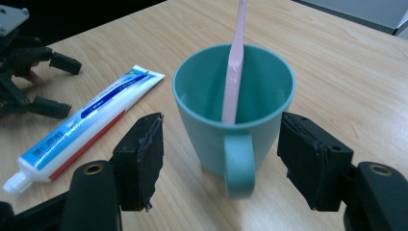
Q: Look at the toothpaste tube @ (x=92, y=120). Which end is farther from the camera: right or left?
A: Right.
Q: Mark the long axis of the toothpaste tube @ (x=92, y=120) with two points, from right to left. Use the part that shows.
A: (x=154, y=66) and (x=8, y=192)
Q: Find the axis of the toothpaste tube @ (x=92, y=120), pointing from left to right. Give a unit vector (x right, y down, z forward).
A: x=0.46, y=-0.66, z=0.59
